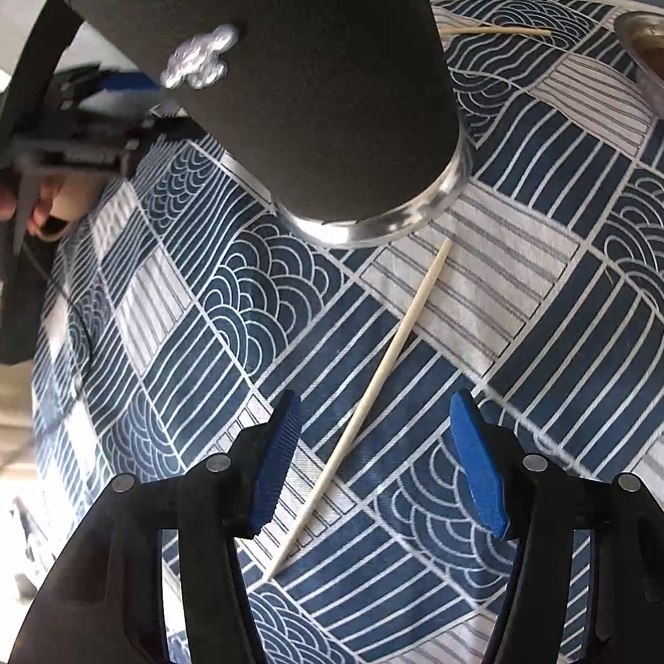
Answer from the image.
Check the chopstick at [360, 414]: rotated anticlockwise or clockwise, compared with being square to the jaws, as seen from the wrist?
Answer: Clockwise
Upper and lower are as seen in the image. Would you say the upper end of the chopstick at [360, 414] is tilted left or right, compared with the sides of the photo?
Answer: Right
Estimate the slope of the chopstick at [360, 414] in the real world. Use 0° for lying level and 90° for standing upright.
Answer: 0°
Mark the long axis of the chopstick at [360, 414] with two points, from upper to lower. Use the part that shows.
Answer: [449, 239] and [265, 581]
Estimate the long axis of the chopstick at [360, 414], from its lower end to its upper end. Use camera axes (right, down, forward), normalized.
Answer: (0.46, -0.89, -0.03)
